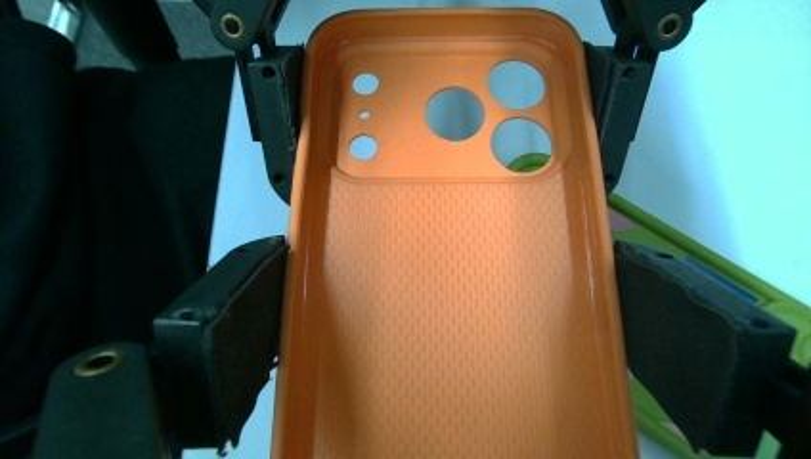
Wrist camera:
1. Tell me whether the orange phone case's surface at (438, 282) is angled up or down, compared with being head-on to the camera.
up
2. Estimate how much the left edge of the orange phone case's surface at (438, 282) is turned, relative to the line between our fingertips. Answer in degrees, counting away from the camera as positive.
2
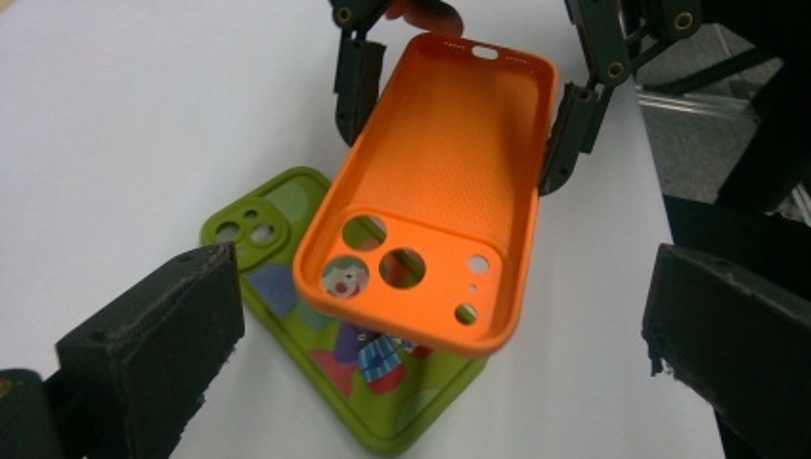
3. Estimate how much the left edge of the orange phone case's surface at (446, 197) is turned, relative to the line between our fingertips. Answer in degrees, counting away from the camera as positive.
-2
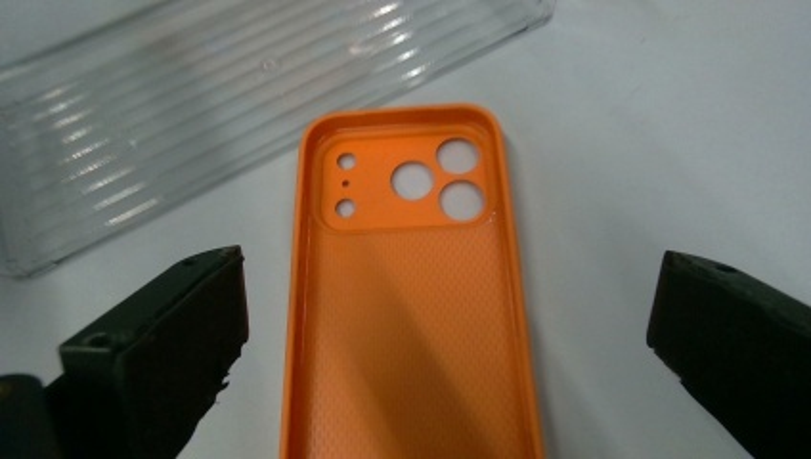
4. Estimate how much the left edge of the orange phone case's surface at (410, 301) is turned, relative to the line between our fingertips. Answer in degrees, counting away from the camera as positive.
5
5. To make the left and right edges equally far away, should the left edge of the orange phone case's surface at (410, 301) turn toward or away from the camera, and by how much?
turn it toward the camera by 4 degrees
